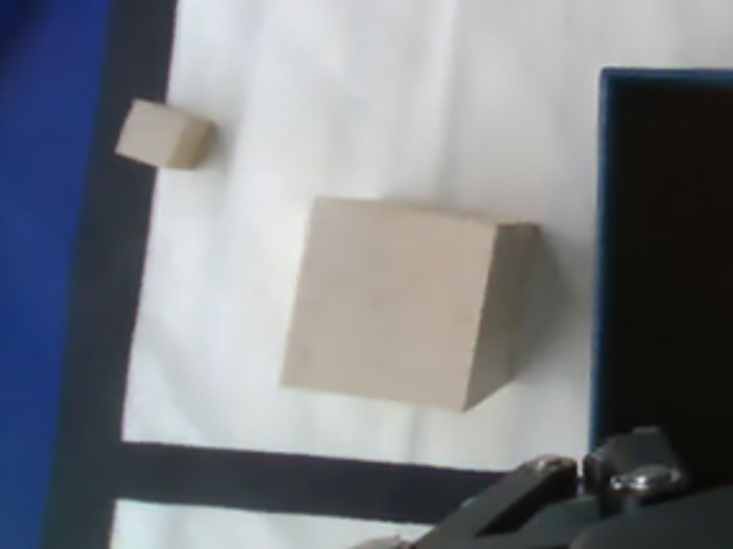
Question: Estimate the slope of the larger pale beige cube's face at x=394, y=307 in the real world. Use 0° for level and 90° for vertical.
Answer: 1°.

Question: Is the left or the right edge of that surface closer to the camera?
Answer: The right edge.

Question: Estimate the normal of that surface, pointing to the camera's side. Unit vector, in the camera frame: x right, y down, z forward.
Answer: x=-0.34, y=0.03, z=-0.94

